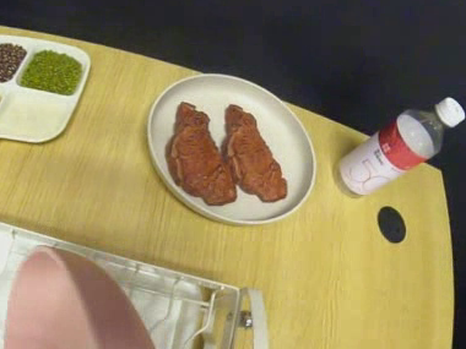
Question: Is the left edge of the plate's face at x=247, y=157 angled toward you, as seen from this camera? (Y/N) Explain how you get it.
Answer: Normal (right, down, forward): (0.36, -0.44, -0.82)
Result: Y

